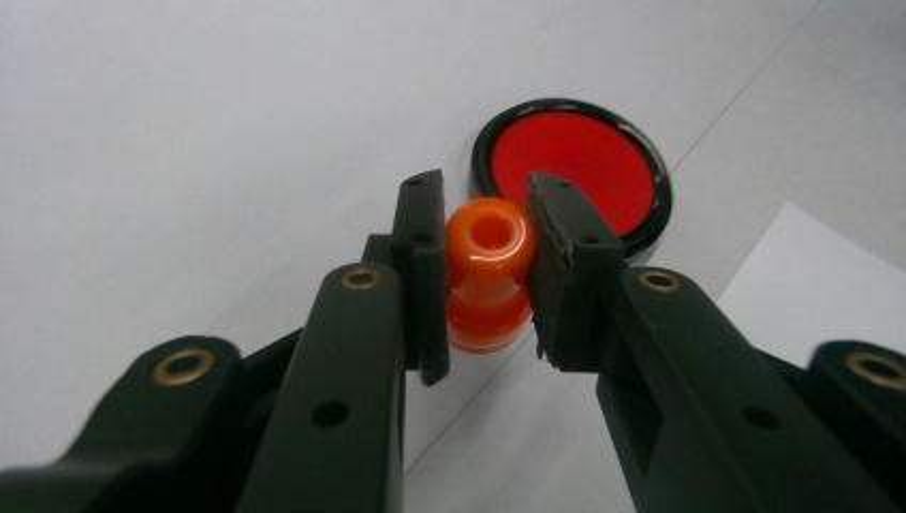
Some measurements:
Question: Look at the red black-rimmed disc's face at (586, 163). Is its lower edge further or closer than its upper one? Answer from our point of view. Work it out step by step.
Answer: Normal (right, down, forward): [0.09, -0.48, -0.87]
Result: Closer

